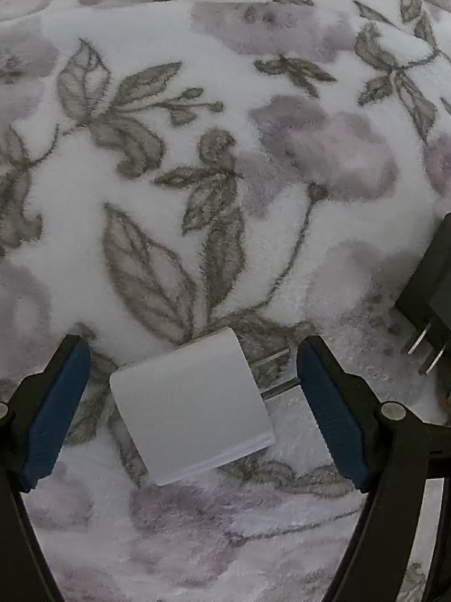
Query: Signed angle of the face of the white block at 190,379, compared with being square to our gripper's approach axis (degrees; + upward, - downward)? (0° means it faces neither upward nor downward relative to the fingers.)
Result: 32
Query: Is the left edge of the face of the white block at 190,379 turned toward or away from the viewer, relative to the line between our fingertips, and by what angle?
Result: Toward the viewer by 3°.
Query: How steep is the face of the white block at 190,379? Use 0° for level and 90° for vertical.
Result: 9°.
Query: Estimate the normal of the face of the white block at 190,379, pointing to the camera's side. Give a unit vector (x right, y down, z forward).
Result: [0.17, -0.15, -0.97]
